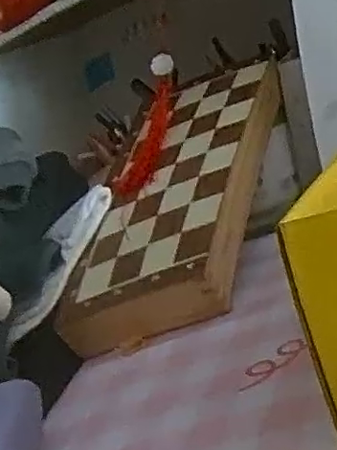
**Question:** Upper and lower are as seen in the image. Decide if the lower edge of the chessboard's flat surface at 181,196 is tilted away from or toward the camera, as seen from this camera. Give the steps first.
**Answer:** Normal (right, down, forward): [-0.48, -0.68, -0.55]
Result: toward

